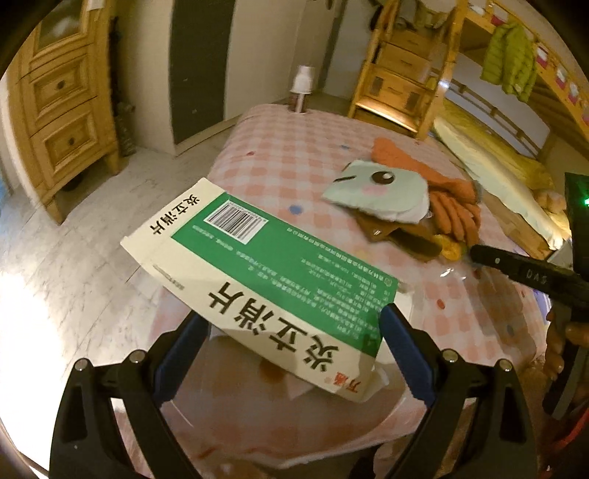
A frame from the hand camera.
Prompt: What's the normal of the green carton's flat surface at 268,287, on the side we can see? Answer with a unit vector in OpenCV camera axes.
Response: [0.20, -0.61, -0.76]

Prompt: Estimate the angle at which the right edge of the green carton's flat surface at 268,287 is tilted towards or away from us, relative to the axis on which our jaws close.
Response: 11° away

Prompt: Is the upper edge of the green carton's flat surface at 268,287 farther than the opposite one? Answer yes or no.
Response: Yes

